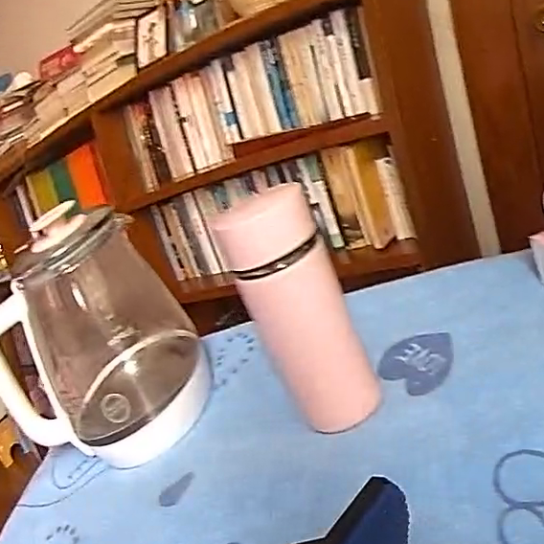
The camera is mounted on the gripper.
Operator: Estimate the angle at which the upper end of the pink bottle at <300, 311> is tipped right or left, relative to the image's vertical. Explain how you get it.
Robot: Ends: upper <256, 195>; lower <354, 425>
Result: Left by 23 degrees.
